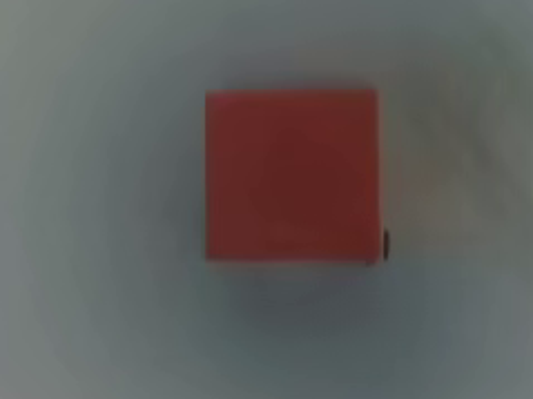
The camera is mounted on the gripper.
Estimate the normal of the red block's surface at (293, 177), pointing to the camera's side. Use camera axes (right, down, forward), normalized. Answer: [-0.09, -0.07, -0.99]
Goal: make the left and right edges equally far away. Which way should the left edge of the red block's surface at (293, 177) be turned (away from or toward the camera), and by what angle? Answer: turn it 4 degrees toward the camera
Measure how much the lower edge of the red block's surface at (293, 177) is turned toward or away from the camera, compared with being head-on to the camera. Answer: 5 degrees toward
